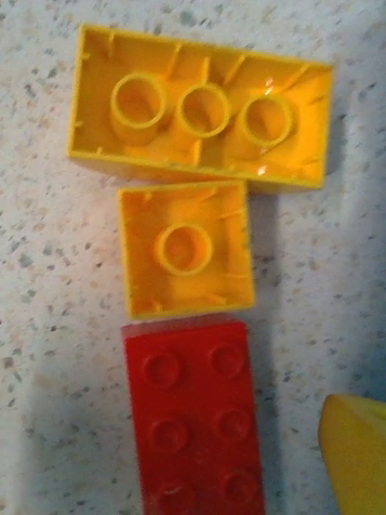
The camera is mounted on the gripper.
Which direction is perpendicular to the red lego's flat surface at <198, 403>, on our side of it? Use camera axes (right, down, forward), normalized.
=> (0.19, -0.01, -0.98)
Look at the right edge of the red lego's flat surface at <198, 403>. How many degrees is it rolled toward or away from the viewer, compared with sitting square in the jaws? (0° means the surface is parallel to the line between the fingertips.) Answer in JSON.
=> {"direction": "away", "degrees": 6}
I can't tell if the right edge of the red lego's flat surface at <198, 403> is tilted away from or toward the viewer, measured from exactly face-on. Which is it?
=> away
